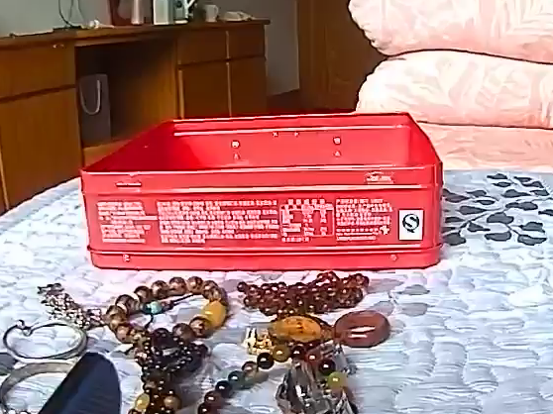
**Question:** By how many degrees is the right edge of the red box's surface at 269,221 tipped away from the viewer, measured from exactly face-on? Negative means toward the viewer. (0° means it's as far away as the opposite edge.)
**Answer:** -7

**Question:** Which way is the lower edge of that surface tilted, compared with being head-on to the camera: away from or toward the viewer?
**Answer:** Away

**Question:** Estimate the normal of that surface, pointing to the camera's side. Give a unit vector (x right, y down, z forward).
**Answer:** (-0.11, 0.28, -0.95)

